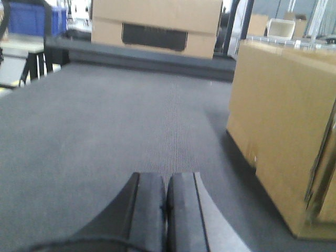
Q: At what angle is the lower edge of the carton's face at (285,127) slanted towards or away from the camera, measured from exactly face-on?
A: Towards by 1°
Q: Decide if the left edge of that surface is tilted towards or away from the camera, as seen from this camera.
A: Away
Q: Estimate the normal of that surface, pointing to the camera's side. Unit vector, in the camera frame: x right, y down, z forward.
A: [-1.00, -0.02, -0.06]
